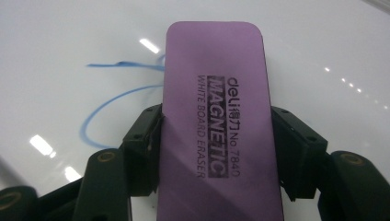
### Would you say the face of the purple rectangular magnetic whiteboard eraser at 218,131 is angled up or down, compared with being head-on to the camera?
Up

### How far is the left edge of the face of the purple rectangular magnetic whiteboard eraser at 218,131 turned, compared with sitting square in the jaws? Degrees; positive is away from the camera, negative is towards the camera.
-1

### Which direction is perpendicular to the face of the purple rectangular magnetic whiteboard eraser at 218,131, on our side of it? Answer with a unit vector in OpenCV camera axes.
(0.03, -0.25, -0.97)

